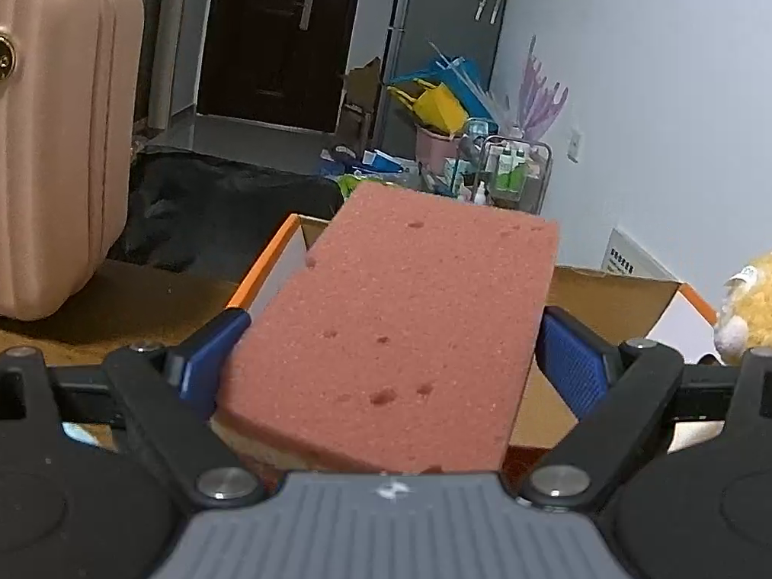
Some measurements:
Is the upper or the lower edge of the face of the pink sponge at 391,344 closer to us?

lower

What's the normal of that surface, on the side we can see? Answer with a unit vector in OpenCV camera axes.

(-0.01, -0.72, -0.69)

